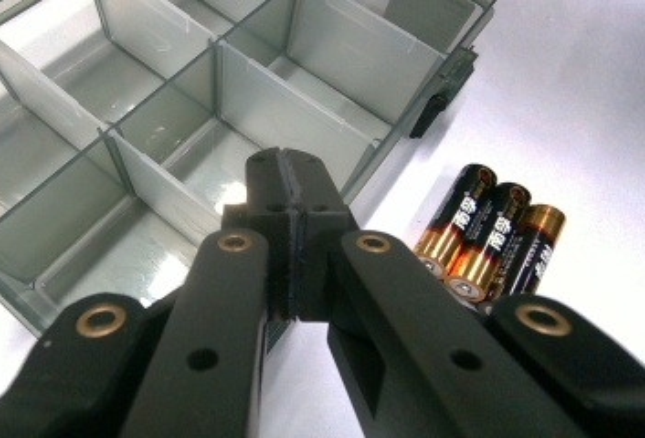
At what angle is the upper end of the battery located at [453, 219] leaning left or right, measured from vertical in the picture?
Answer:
28° right
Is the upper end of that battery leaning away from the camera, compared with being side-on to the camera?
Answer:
yes
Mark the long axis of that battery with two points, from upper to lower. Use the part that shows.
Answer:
[482, 165] and [425, 271]
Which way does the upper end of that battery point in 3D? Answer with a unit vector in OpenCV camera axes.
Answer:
(0.51, -0.75, 0.43)
